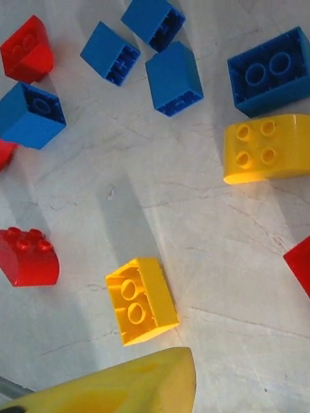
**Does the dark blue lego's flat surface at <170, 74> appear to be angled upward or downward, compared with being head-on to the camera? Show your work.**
Normal (right, down, forward): x=-0.69, y=-0.13, z=-0.72
Result: up

